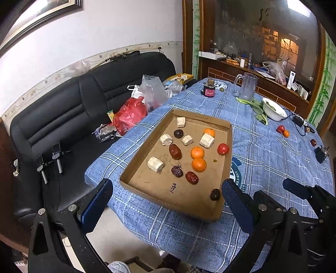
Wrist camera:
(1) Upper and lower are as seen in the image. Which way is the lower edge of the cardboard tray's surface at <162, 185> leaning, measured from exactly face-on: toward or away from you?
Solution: toward me
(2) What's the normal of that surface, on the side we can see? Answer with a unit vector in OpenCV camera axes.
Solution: (0.01, -0.74, -0.67)
